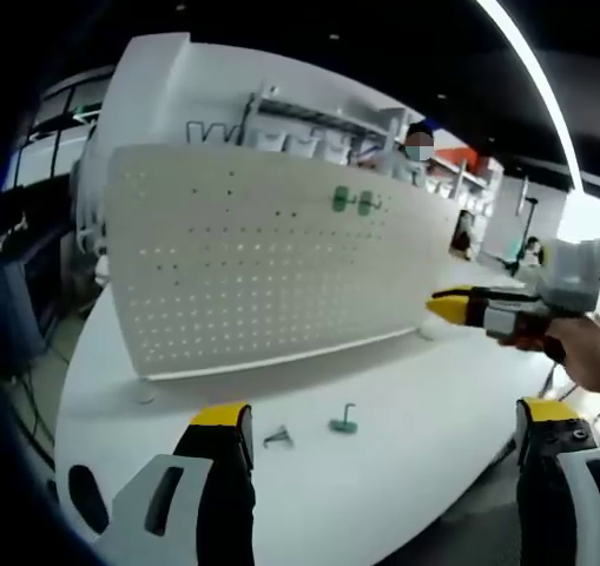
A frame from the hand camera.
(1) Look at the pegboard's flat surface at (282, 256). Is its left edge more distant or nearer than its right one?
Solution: nearer
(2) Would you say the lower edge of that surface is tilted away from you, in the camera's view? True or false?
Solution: true
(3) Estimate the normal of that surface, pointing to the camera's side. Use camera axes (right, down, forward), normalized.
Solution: x=0.37, y=0.40, z=-0.84
